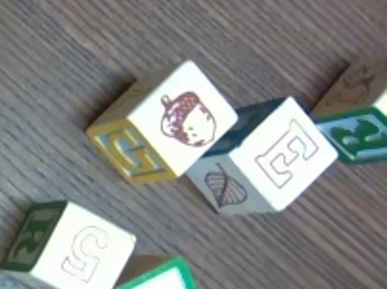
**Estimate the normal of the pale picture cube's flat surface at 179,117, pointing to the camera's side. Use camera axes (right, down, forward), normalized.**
(0.59, -0.13, -0.80)

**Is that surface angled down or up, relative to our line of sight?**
Up.

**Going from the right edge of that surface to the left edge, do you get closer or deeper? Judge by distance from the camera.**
Closer.

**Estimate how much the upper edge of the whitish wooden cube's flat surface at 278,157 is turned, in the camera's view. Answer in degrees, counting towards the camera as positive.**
-7

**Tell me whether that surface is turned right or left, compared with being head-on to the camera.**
Right.

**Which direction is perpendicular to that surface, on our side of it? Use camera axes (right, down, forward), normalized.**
(0.58, -0.12, -0.81)

